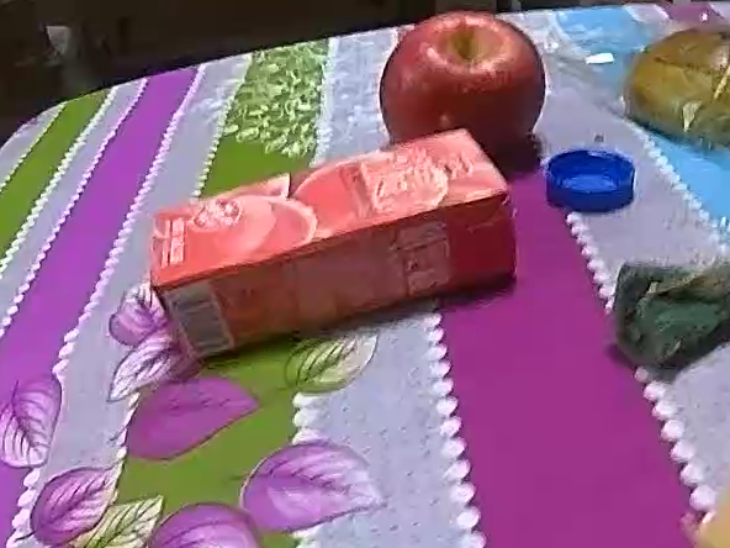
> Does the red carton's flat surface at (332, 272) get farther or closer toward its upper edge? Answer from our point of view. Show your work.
Normal (right, down, forward): [0.17, 0.48, -0.86]
Result: Closer
